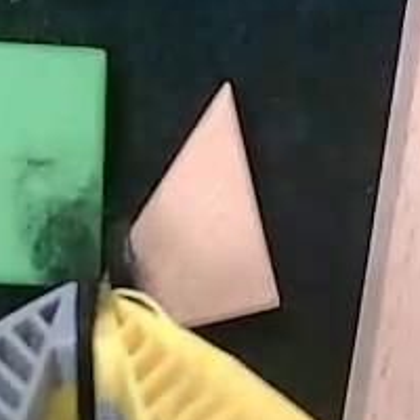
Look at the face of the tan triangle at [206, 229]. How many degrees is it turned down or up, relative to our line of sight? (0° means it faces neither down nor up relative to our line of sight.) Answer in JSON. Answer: {"direction": "up", "degrees": 3}
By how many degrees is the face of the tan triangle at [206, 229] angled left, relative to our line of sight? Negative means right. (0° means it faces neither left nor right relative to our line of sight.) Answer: -8
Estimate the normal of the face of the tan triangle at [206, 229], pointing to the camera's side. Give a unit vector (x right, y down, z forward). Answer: (0.14, -0.07, -0.99)
